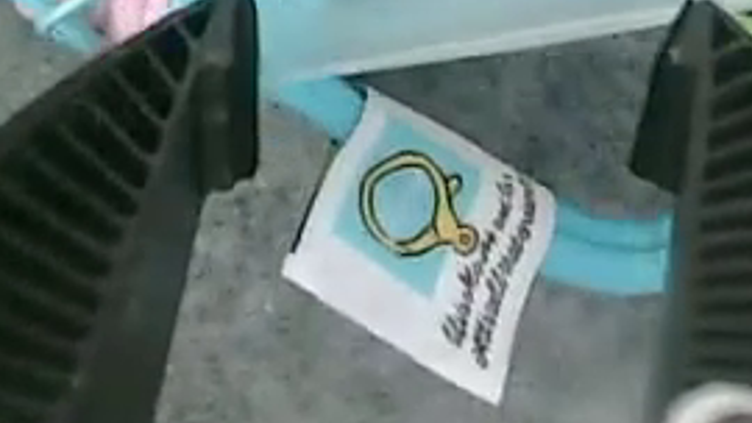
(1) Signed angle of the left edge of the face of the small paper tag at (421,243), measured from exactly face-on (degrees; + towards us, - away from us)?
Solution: 7
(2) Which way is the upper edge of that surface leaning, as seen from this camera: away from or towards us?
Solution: towards us
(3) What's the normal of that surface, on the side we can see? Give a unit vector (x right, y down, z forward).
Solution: (0.07, 0.51, -0.86)
